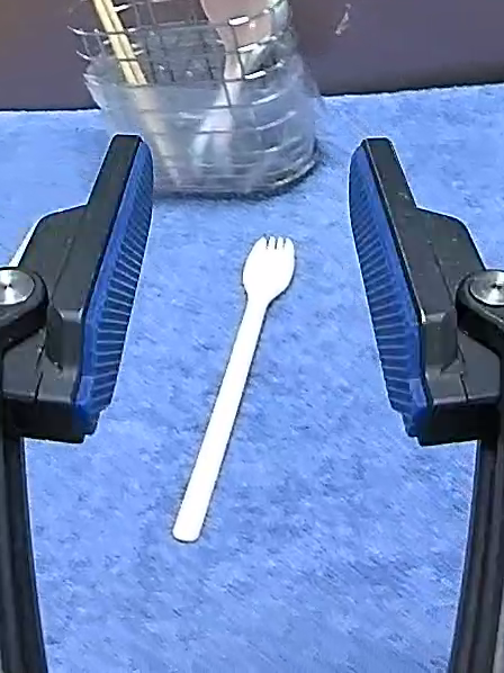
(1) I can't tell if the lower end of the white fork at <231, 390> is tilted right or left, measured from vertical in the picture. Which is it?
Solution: Left
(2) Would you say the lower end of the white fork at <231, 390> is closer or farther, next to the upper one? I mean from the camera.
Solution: Closer
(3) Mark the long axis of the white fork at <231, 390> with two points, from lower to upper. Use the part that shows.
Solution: <181, 542> and <277, 235>
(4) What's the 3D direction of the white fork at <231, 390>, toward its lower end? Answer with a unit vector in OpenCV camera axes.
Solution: (-0.23, 0.80, -0.55)
